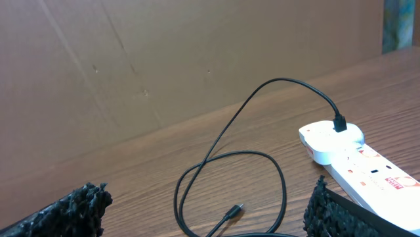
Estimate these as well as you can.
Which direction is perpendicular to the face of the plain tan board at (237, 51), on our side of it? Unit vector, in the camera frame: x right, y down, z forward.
(0.03, 0.42, -0.91)
